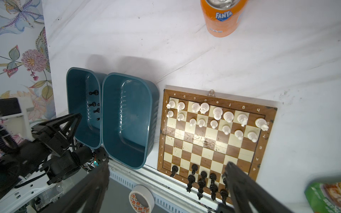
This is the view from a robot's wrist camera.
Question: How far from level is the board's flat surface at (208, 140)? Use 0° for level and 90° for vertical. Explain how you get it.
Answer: Normal (right, down, forward): x=-0.38, y=0.21, z=-0.90
Up: x=-0.37, y=0.22, z=-0.90
Result: 0 degrees.

